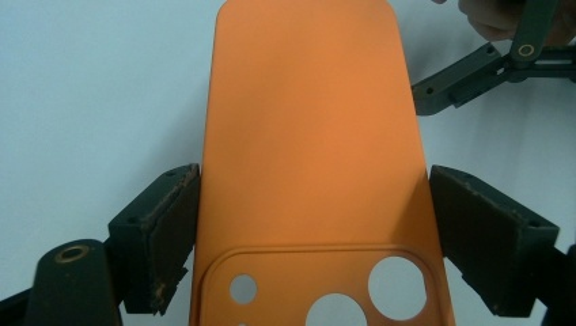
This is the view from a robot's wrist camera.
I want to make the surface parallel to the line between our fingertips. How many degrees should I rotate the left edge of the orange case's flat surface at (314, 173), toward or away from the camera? Turn it away from the camera by 1°.
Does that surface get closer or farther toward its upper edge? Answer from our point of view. Farther.
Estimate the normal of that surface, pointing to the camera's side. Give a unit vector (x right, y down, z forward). x=0.01, y=-0.38, z=-0.93
